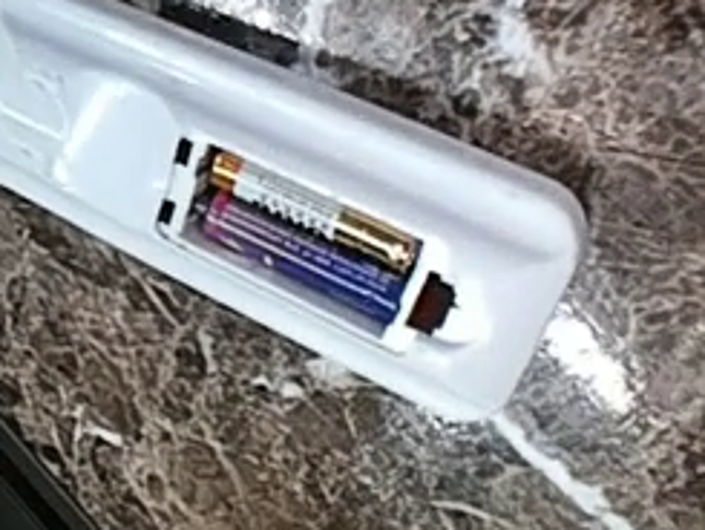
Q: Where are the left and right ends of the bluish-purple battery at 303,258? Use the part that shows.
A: 205,212 and 401,305
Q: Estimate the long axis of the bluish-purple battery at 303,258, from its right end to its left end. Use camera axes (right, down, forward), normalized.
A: (-0.89, -0.42, 0.20)
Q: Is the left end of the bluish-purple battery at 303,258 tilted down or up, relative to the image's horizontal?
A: Up
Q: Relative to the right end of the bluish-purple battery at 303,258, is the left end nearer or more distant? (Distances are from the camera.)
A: More distant
